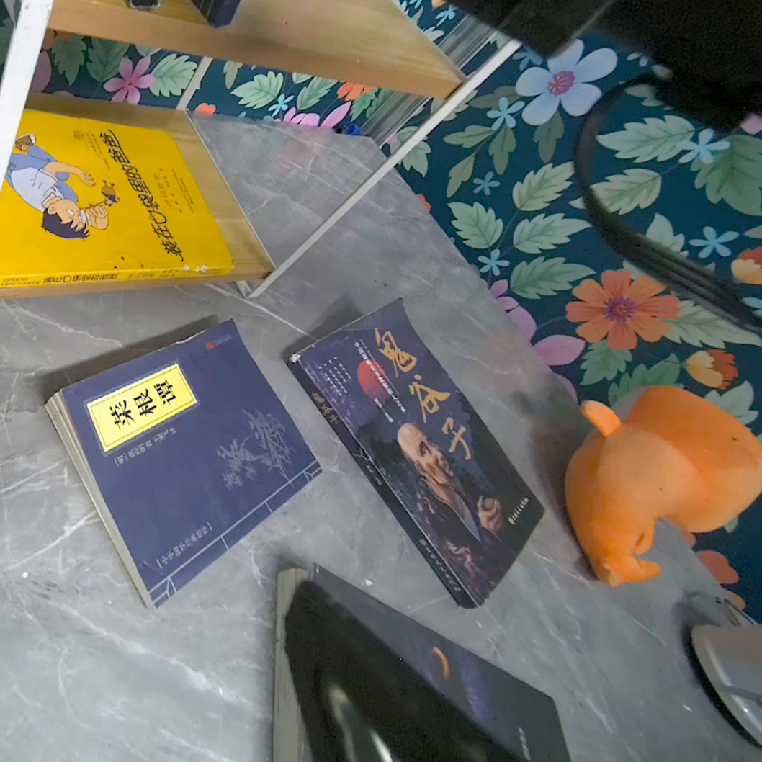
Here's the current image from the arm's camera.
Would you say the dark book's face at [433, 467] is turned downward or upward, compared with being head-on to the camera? Upward.
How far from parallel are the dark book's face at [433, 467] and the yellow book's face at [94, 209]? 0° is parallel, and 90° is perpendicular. 4°.
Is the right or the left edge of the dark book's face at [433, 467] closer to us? The left edge.
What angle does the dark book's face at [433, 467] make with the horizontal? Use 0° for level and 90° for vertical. 3°.
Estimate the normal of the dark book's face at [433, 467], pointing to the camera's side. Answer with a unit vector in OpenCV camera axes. [0.71, -0.44, -0.55]
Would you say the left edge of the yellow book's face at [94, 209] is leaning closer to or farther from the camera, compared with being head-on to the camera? Closer to the camera.
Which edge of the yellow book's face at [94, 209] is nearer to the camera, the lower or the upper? The lower edge.
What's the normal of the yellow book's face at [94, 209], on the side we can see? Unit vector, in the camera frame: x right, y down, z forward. [0.76, -0.41, -0.51]
